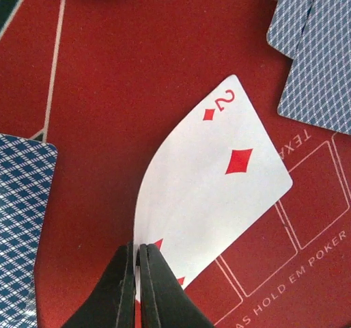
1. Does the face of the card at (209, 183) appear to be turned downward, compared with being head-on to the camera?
yes
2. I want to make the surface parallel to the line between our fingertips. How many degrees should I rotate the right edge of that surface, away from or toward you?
turn it 19° toward me
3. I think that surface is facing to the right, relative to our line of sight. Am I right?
yes
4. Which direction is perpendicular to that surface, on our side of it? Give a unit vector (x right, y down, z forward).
[0.46, 0.22, -0.86]
